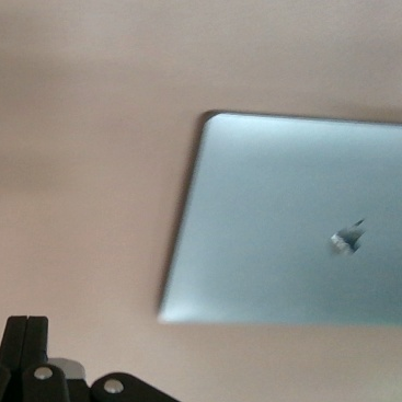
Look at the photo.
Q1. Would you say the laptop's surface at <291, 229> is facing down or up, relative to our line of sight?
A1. down

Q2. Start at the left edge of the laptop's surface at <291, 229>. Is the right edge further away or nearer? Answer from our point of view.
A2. further away

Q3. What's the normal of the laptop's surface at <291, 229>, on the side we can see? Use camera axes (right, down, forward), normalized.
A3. x=0.35, y=0.48, z=-0.81

